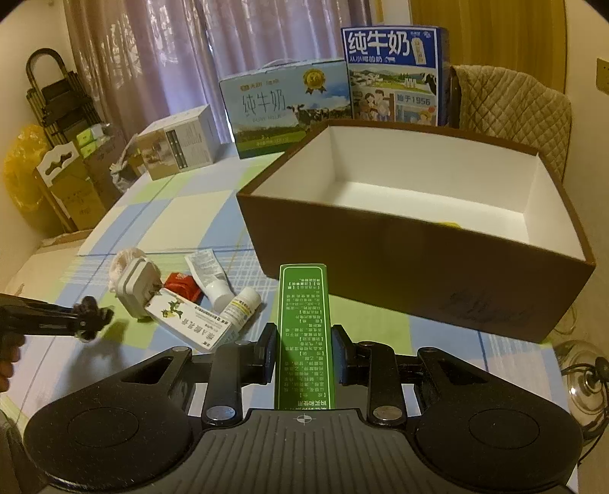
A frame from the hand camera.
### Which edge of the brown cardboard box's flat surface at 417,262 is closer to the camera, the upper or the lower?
the upper edge

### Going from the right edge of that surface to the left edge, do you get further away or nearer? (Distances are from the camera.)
further away

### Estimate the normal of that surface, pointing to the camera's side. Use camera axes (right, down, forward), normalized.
[-0.44, 0.65, -0.63]

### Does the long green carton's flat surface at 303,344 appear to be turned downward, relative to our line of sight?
no

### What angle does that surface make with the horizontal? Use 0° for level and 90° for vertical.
9°

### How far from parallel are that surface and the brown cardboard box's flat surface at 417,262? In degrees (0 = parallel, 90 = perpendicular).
87°

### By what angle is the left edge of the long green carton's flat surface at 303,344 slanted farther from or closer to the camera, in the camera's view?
farther from the camera by 2°

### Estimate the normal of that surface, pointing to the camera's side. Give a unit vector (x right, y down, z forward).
[-0.03, -0.67, -0.74]

